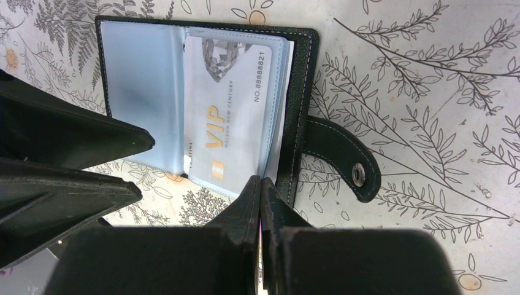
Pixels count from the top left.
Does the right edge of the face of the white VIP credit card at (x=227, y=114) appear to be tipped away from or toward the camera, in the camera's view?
toward

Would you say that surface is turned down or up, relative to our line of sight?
down

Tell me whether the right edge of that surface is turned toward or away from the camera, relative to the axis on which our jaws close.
toward

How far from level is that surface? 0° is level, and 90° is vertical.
1 deg

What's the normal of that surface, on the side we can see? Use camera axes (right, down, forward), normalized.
(-0.46, 0.26, -0.84)

